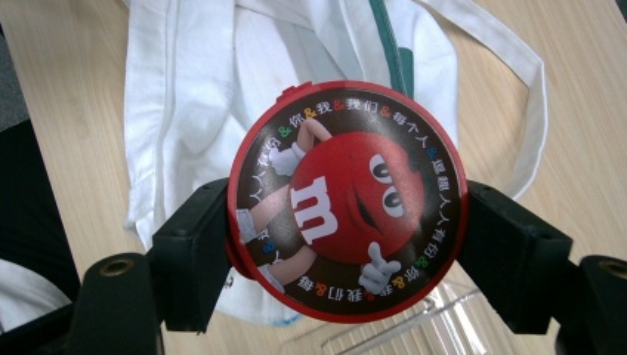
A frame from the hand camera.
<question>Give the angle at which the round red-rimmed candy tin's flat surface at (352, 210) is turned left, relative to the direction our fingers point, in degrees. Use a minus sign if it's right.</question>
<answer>-3</answer>
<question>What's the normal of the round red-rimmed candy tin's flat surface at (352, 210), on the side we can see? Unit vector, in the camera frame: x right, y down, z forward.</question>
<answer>[0.06, 0.03, -1.00]</answer>
